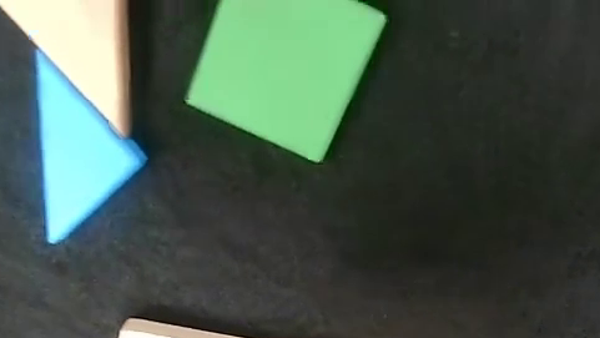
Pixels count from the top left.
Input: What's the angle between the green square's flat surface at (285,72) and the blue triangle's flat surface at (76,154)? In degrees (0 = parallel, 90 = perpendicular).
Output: 1 degree.
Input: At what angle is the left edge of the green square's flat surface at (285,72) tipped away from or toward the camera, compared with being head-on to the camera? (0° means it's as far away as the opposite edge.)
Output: 3 degrees toward.
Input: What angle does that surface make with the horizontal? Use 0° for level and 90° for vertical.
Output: 0 degrees.
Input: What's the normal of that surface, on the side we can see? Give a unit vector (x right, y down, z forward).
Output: [0.07, 0.22, -0.97]
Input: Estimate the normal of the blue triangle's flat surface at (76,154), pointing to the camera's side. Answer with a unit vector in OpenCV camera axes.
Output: [0.07, 0.23, -0.97]
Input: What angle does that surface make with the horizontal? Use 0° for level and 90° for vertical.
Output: 1 degree.
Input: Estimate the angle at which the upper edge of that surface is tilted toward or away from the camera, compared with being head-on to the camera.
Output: 13 degrees toward.
